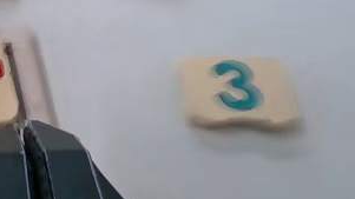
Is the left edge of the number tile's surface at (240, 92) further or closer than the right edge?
closer
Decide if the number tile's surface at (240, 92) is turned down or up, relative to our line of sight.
up
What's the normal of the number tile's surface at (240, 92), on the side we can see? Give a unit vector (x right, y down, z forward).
[0.29, -0.59, -0.75]
